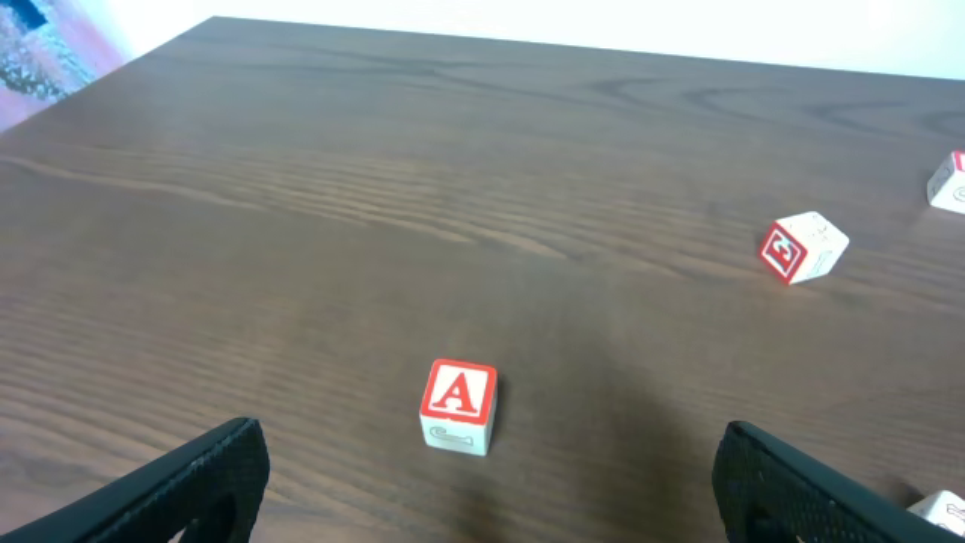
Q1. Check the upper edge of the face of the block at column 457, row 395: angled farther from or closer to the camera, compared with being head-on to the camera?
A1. farther

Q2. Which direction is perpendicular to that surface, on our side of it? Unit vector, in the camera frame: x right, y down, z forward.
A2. (-0.06, -0.69, -0.73)

